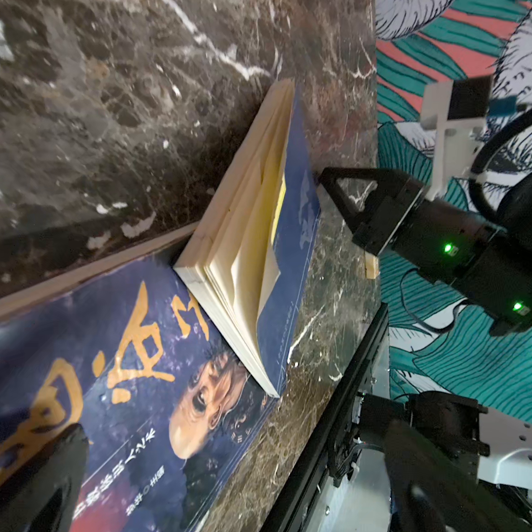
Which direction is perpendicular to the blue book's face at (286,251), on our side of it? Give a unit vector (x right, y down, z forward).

(0.94, 0.03, -0.34)

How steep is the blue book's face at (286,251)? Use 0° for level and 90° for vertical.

10 degrees.

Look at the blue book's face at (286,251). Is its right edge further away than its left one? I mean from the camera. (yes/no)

Yes.

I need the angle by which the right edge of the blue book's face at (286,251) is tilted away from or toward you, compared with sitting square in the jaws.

Away by 63 degrees.

